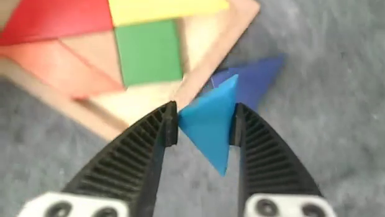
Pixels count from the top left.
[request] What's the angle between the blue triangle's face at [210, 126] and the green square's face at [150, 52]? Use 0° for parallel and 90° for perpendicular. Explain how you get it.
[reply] Normal (right, down, forward): [-0.04, 0.53, -0.85]
Other normal: [0.01, 0.35, -0.94]
Result: 12 deg
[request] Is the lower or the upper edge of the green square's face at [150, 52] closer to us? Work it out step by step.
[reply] Normal (right, down, forward): [0.01, 0.35, -0.94]
Result: Upper
